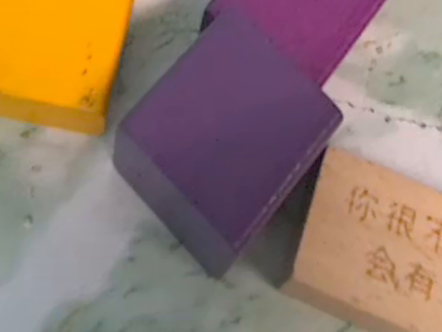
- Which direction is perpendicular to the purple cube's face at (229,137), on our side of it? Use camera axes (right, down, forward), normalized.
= x=0.12, y=-0.22, z=-0.97
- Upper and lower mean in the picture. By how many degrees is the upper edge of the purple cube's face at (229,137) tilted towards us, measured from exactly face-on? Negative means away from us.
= -14
